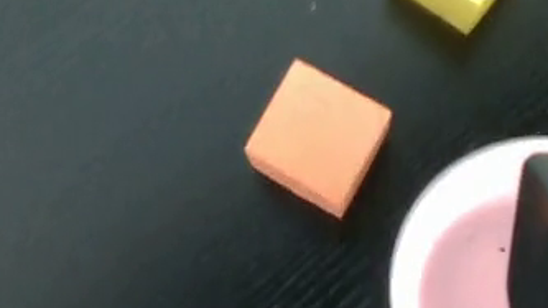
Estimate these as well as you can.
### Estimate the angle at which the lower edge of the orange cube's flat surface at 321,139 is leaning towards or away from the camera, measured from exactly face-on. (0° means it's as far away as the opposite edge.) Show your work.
Normal (right, down, forward): x=-0.08, y=-0.15, z=-0.99
Result: Towards the camera by 9°

